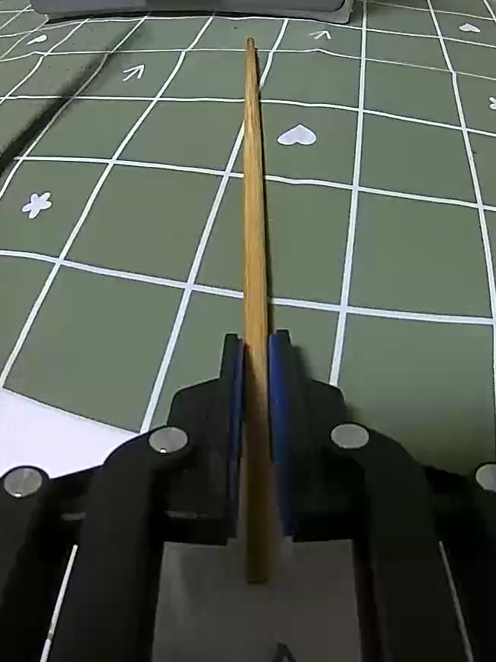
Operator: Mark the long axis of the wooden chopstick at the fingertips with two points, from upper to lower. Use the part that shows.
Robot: [250, 38] and [260, 583]
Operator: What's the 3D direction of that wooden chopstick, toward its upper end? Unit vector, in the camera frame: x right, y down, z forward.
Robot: x=-0.01, y=-0.88, z=0.47
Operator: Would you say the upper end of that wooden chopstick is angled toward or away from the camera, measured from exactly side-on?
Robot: away
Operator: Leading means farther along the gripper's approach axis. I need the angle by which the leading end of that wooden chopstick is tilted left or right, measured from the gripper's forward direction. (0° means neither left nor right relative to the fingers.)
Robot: left by 1°
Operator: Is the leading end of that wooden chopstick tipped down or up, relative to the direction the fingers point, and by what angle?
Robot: up by 36°
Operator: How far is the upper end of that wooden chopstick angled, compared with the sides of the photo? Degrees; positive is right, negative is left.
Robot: -1
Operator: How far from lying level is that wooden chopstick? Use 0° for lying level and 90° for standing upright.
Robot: 1°
